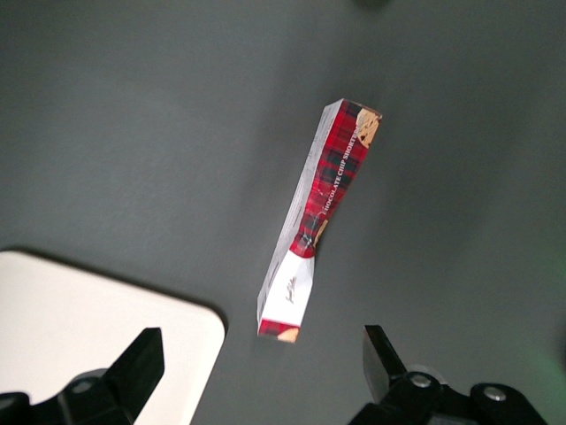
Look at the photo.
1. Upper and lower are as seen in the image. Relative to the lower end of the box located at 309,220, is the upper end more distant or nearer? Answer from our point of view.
Nearer
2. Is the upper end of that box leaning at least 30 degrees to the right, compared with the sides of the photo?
No
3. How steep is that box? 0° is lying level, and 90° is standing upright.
4 degrees
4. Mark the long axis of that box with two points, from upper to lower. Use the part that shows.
355,102 and 264,336
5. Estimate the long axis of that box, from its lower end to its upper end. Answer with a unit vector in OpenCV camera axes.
(0.33, -0.91, -0.23)
